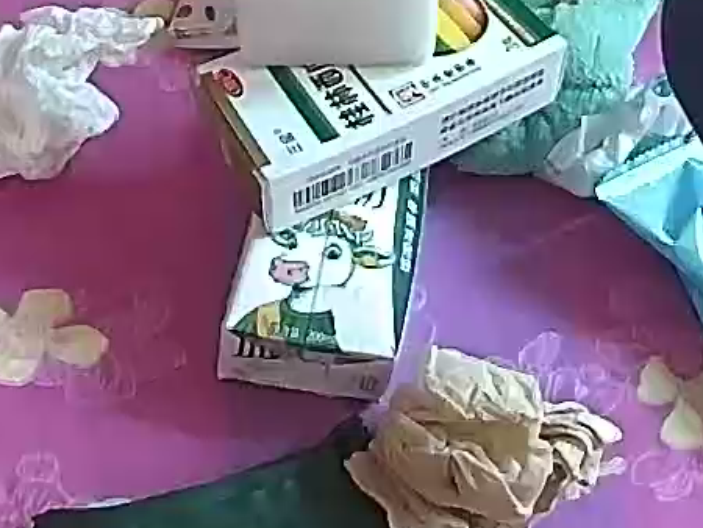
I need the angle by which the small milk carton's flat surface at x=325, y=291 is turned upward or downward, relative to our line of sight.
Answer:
27° up.
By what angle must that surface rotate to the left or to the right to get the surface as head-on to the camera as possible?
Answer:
Turn it 5° left.
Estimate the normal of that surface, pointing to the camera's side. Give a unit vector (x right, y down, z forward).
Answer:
x=0.10, y=-0.47, z=-0.88
